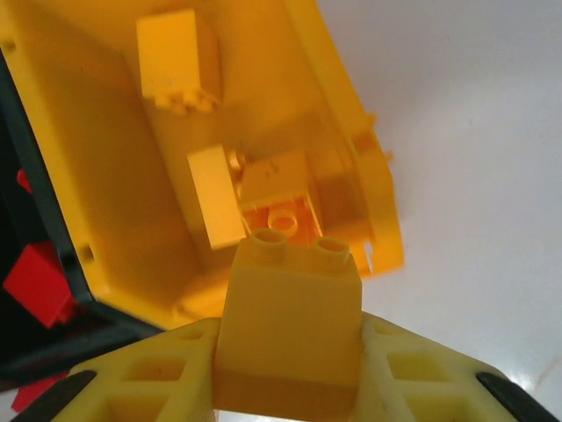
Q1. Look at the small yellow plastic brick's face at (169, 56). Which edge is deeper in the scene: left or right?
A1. Left.

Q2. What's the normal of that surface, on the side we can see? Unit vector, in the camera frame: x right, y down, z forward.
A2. x=-0.13, y=0.08, z=-0.99

